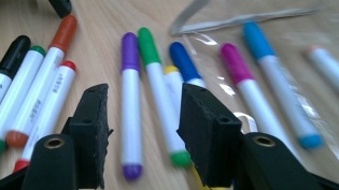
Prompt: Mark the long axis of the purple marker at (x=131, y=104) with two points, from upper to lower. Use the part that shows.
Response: (x=130, y=32) and (x=132, y=179)

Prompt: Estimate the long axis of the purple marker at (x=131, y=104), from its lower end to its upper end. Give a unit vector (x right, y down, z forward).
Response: (-0.09, -0.88, 0.46)

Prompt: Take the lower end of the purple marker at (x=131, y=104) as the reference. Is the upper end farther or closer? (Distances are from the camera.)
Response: farther

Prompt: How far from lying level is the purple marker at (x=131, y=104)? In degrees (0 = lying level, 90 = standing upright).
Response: 2°

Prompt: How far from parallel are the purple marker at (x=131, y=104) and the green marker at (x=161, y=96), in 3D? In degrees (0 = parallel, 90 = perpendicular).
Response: 9°

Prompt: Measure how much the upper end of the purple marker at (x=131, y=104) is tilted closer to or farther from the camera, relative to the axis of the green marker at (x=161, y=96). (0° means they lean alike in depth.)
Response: 1° farther

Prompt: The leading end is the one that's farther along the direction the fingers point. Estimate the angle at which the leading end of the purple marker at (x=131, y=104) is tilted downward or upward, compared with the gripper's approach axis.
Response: 43° up

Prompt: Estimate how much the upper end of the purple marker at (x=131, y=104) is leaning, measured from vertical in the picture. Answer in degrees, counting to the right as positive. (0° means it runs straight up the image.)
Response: -1

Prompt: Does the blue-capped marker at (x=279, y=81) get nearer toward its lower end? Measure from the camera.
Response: yes

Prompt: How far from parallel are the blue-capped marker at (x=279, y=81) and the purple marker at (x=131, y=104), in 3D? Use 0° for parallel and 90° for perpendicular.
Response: 7°

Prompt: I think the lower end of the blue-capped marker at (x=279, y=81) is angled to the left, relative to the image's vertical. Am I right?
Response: no

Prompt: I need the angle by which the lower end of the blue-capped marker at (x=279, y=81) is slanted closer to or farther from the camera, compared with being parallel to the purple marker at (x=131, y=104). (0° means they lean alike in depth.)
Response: 5° farther

